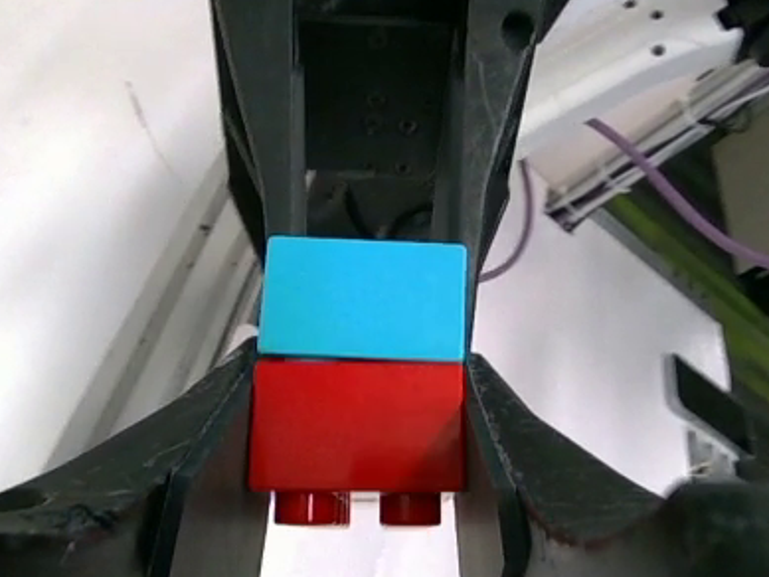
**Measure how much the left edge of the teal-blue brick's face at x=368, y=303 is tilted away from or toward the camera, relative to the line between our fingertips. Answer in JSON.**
{"direction": "none", "degrees": 0}

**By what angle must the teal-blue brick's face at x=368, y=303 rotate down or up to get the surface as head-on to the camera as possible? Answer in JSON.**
{"turn": "down", "degrees": 22}

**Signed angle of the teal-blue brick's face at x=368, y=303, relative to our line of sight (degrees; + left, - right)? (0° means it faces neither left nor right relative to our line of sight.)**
2

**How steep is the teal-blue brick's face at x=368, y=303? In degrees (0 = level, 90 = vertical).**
40°

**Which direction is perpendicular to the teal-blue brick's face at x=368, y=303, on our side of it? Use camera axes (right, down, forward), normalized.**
x=-0.02, y=-0.40, z=-0.92

